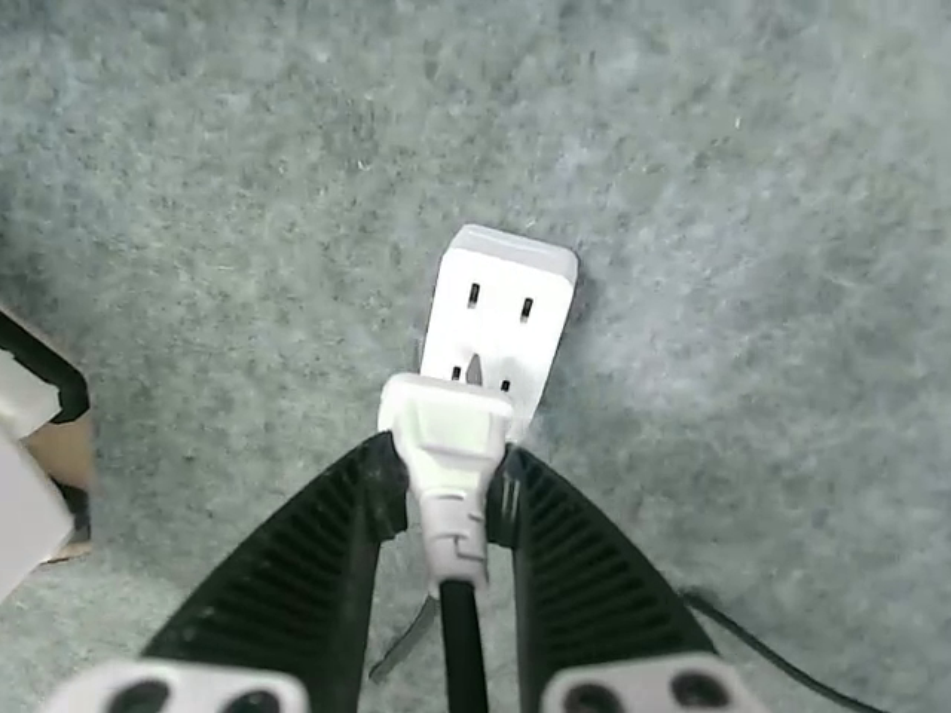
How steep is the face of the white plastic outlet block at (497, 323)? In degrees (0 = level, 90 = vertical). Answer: 3 degrees
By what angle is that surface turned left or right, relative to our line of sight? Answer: 12 degrees left
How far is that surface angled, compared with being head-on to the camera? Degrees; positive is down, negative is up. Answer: 25
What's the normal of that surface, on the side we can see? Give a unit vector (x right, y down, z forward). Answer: (-0.23, 0.45, -0.86)
